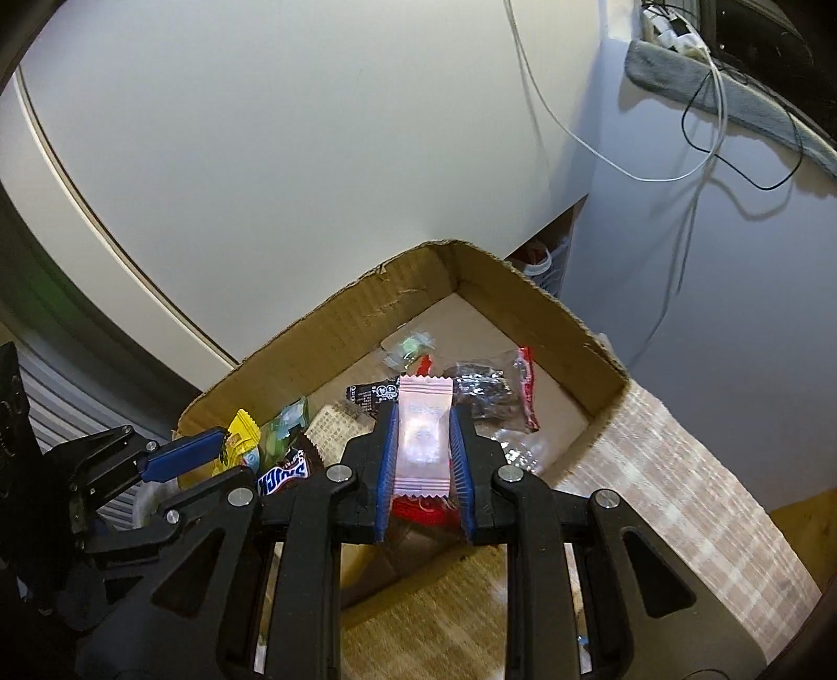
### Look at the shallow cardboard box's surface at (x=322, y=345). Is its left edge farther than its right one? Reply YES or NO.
NO

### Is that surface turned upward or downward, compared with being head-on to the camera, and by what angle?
33° down

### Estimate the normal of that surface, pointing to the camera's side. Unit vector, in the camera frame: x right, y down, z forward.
(0.53, 0.50, -0.69)

